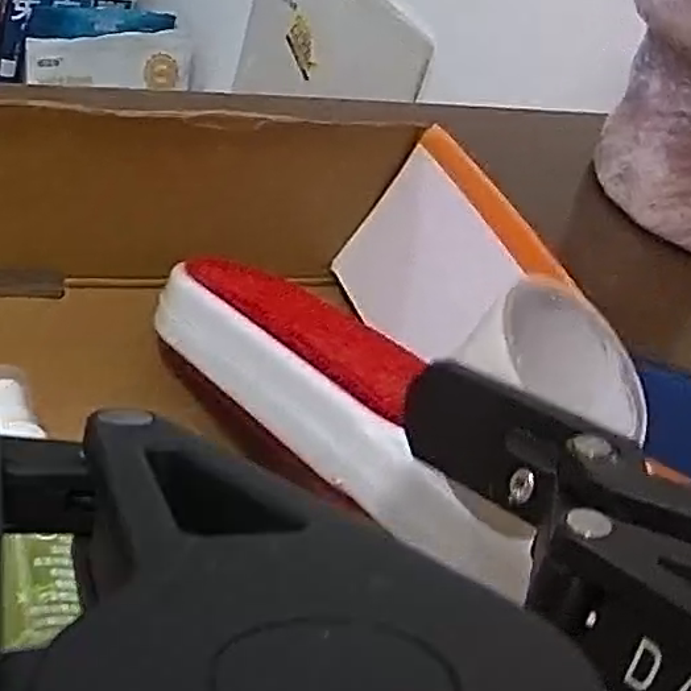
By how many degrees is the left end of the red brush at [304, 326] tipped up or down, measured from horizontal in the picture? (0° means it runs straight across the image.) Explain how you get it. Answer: Ends: left [189, 255]; right [416, 398]
Result: 32° up.
